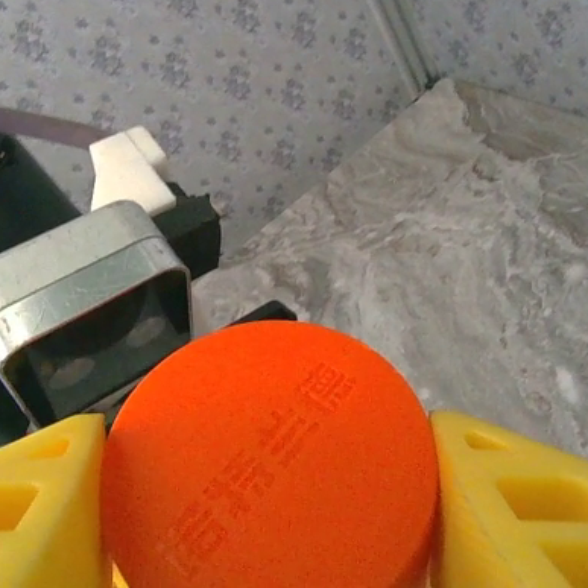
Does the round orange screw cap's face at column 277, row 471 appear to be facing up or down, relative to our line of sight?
up
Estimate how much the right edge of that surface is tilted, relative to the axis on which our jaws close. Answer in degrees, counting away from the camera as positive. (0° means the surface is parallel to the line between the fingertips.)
-2
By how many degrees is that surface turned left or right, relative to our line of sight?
left by 2 degrees
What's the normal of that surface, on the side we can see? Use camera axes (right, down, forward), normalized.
x=-0.01, y=-0.59, z=-0.80
